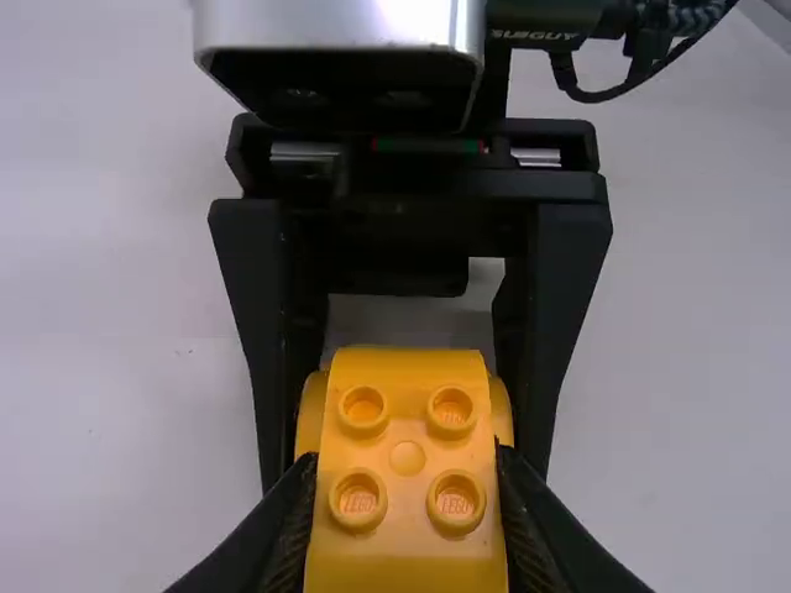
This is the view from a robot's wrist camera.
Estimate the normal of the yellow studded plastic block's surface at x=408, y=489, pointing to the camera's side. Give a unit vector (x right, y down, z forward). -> [-0.01, -0.60, -0.80]
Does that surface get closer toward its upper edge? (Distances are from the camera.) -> No.
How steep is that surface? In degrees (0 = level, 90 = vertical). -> 4°.
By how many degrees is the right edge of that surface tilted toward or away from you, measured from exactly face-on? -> 1° away.
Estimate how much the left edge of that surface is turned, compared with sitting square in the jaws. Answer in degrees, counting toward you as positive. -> 1
